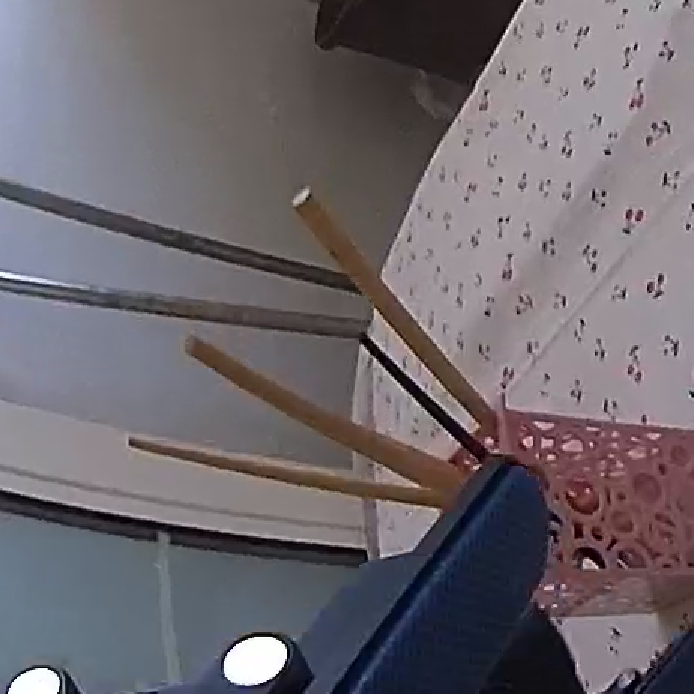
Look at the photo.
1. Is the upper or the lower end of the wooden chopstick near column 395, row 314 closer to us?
The upper end.
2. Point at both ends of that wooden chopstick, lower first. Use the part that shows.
column 498, row 429 and column 298, row 193
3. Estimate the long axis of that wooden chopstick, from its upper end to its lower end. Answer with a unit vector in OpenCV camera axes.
(0.62, 0.64, 0.45)
